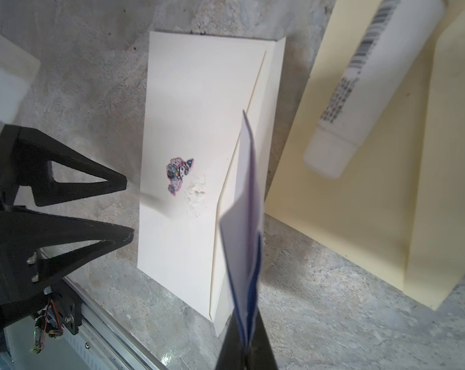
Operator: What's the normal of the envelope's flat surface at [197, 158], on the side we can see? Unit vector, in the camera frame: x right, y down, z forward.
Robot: [-0.50, 0.12, -0.86]
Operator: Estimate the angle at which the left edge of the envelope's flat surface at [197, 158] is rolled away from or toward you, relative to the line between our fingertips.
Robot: away by 28 deg
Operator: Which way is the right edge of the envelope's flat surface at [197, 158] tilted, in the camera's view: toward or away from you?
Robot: toward
